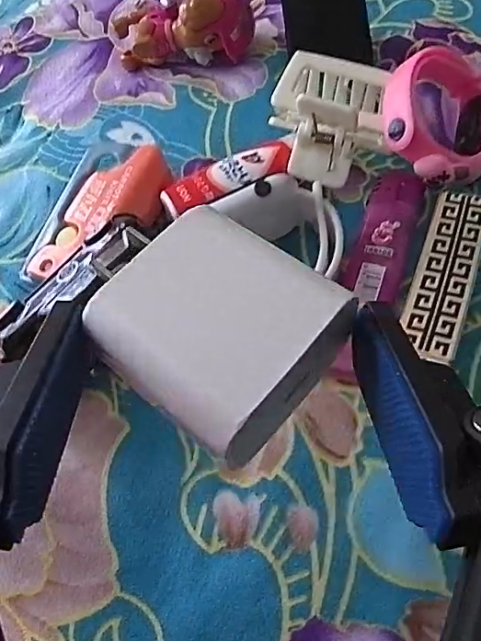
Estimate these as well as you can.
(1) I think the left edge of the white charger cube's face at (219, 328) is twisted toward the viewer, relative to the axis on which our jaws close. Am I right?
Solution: Nope
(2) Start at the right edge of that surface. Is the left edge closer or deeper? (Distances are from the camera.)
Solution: Deeper
